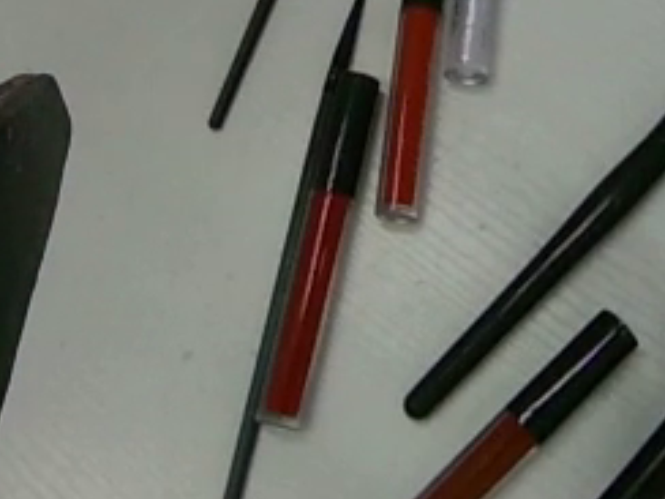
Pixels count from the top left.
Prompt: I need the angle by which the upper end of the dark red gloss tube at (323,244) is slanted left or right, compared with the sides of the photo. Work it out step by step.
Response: Ends: upper (367,76); lower (276,426)
Result: 15 degrees right

